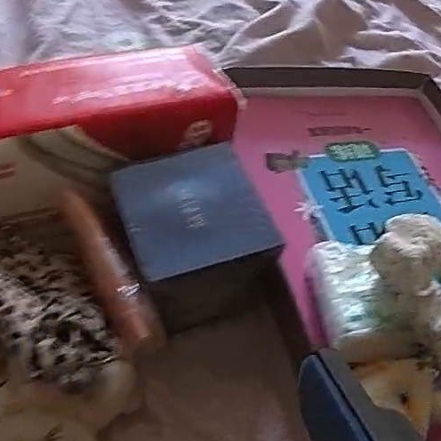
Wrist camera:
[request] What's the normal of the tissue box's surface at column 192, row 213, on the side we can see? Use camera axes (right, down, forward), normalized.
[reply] x=0.16, y=-0.58, z=-0.80
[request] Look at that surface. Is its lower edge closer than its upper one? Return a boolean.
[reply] True
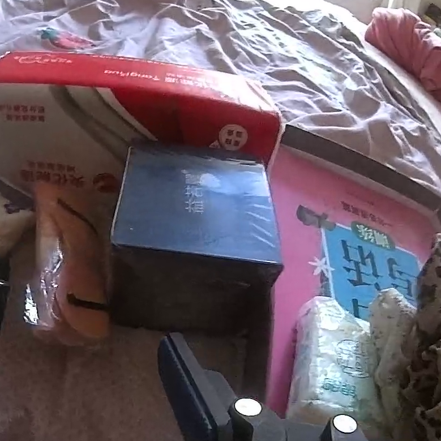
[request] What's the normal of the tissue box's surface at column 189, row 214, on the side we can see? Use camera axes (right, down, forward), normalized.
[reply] x=0.23, y=-0.67, z=-0.70
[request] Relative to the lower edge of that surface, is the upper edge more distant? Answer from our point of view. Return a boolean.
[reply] True
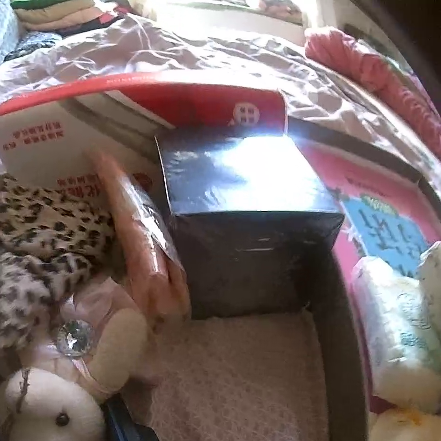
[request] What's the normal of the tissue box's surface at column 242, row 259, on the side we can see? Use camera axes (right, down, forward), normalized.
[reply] x=0.22, y=0.57, z=-0.79
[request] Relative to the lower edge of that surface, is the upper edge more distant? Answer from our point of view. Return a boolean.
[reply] False
